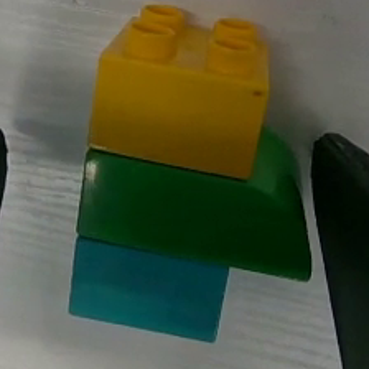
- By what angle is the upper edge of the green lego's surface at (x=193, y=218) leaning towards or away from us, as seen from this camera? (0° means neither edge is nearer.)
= 28 deg towards us.
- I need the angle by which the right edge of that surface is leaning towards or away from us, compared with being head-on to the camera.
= 4 deg towards us.
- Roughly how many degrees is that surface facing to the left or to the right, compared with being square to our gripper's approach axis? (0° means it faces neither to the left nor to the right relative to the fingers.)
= 5 deg to the left.
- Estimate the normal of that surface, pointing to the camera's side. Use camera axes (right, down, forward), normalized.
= [-0.07, 0.42, -0.90]
